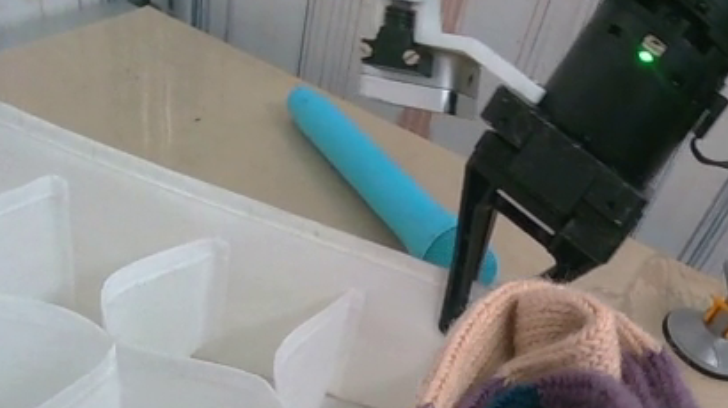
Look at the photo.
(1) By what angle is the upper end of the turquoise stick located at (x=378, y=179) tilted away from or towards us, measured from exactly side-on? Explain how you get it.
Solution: Ends: upper (x=293, y=90); lower (x=455, y=259)
Axis, lower to upper (right, down, forward): [-0.46, -0.51, 0.73]
Result: away from us by 49°
